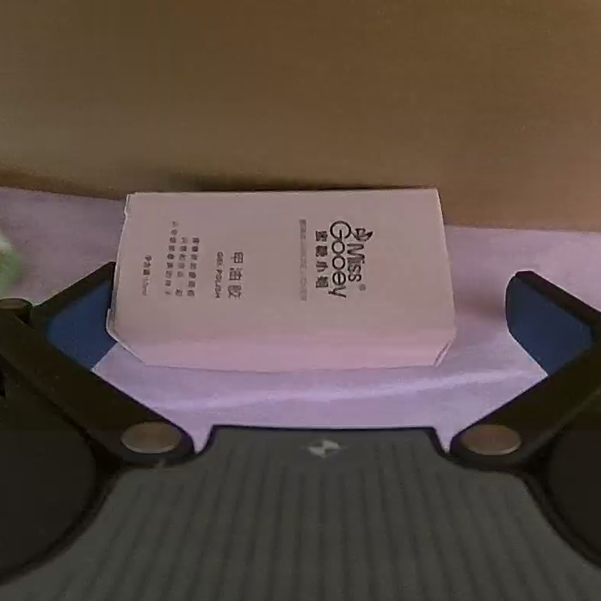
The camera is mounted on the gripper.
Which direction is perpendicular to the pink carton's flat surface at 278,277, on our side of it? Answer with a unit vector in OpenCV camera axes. [-0.04, -0.17, -0.99]
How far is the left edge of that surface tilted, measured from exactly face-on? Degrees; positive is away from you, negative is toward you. 4
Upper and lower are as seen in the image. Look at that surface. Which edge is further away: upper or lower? the upper edge
